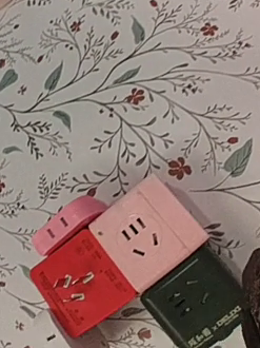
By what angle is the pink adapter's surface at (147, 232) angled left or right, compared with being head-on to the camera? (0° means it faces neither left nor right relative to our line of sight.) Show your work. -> Normal (right, down, forward): (-0.23, -0.16, -0.96)
Result: left by 11°
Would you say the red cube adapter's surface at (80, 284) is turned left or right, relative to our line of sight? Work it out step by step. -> Normal (right, down, forward): (-0.25, -0.16, -0.96)
Result: left
